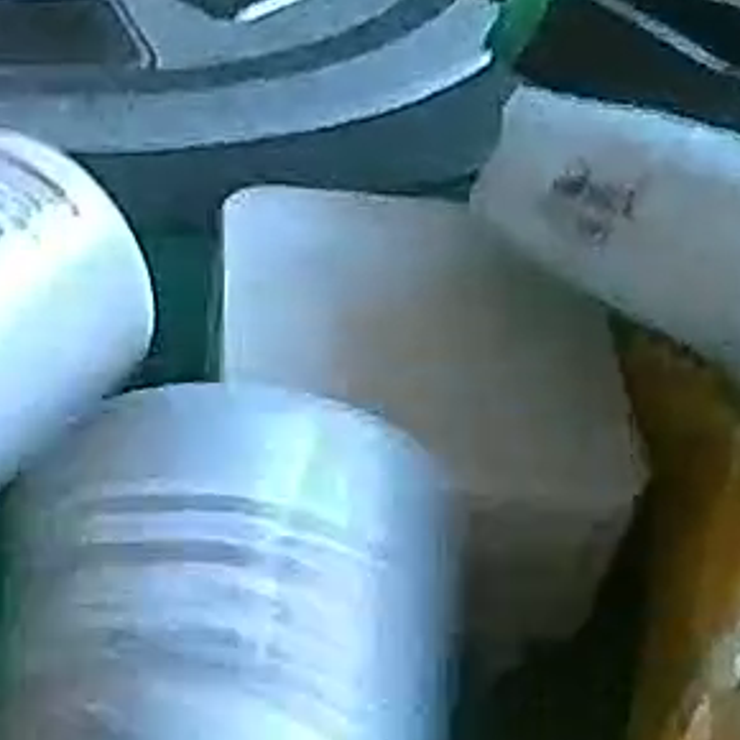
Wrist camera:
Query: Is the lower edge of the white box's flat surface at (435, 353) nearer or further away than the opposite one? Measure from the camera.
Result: Nearer
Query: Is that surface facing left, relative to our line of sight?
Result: Nope
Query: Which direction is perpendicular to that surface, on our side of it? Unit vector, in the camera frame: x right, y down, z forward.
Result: [0.10, -0.72, -0.69]
